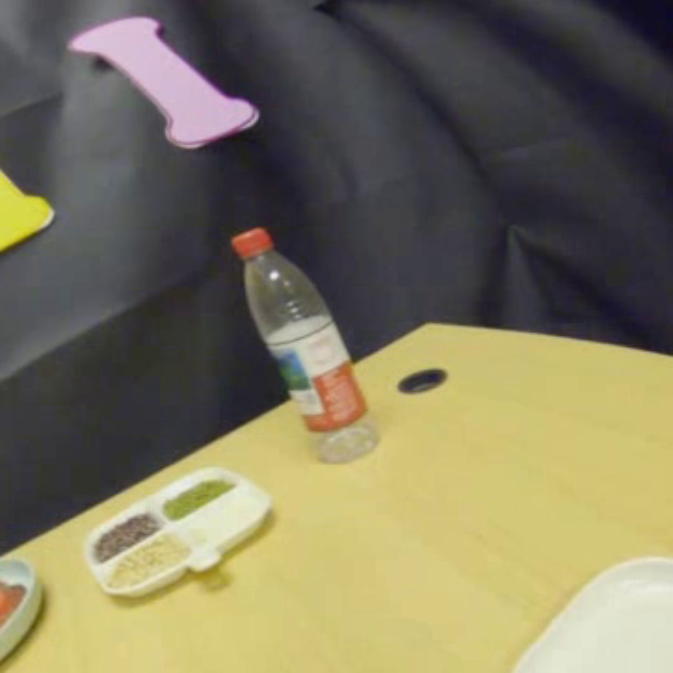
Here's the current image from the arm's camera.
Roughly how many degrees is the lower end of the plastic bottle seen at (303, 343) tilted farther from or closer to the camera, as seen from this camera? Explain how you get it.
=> Ends: lower (350, 460); upper (244, 231)
Axis, upper to lower (right, down, forward): (0.34, 0.93, 0.11)
Result: Farther by 6°
